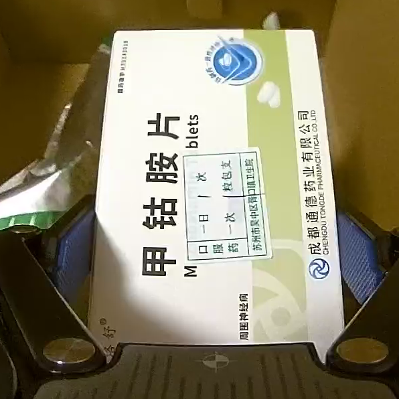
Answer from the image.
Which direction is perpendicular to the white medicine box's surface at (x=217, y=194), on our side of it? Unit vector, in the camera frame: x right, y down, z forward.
(-0.04, -0.31, -0.95)
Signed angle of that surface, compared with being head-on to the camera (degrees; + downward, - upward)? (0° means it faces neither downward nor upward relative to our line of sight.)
-19
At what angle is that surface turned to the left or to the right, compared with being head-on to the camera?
0 deg
